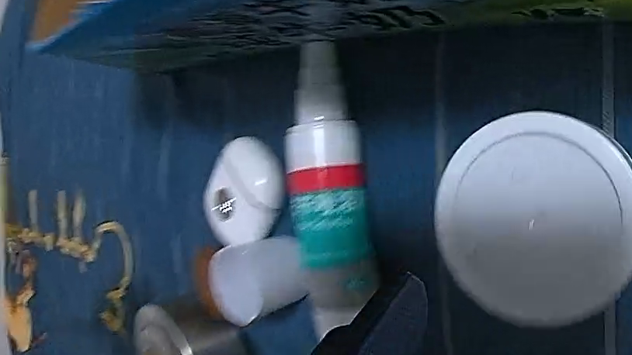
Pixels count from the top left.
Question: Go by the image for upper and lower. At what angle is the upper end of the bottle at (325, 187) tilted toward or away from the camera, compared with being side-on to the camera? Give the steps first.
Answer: Ends: upper (316, 41); lower (352, 330)
Axis, lower to upper (right, down, forward): x=-0.11, y=-0.99, z=0.07
Result: 3° away from the camera.

